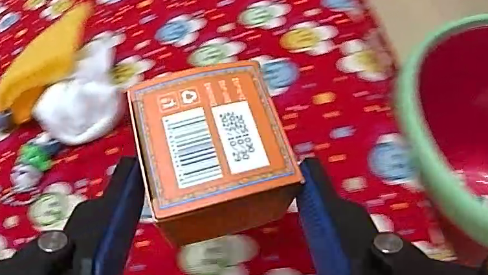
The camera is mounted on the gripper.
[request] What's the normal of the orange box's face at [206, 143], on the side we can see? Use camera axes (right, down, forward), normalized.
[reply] x=-0.02, y=-0.39, z=-0.92
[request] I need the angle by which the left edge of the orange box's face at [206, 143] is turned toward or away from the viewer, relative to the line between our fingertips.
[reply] Away from the viewer by 5 deg
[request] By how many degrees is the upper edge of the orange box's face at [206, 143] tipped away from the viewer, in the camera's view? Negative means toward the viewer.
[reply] 22
